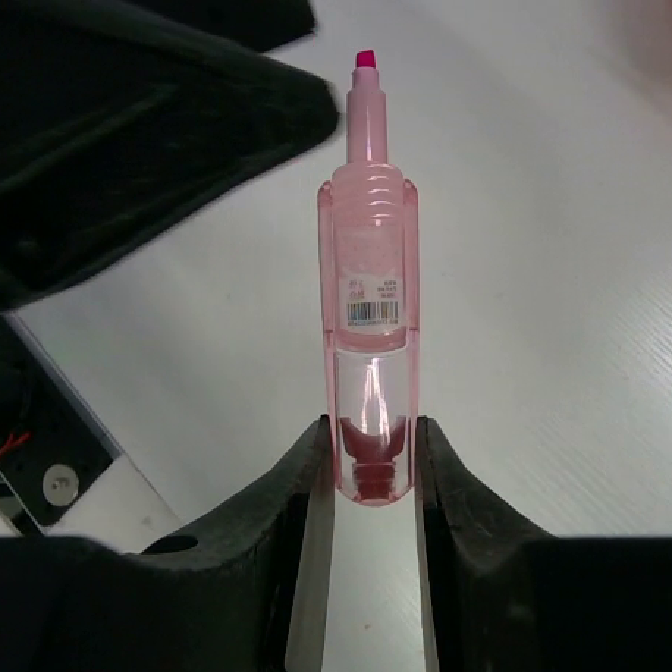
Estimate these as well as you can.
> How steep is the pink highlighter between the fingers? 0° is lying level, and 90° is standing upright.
2 degrees
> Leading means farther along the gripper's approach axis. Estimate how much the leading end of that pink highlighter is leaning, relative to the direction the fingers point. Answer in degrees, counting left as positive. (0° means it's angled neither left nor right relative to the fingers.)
1
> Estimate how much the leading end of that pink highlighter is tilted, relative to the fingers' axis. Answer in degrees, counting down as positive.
-35
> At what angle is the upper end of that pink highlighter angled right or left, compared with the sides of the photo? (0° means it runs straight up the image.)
1 degree left
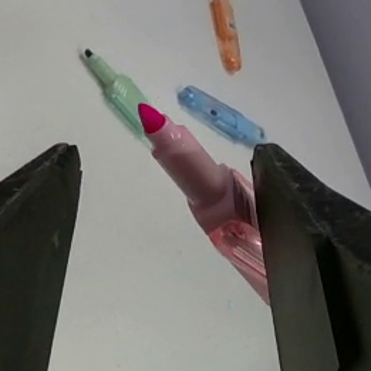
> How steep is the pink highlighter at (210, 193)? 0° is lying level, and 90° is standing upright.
9 degrees
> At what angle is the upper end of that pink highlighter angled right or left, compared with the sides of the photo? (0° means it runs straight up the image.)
35 degrees left
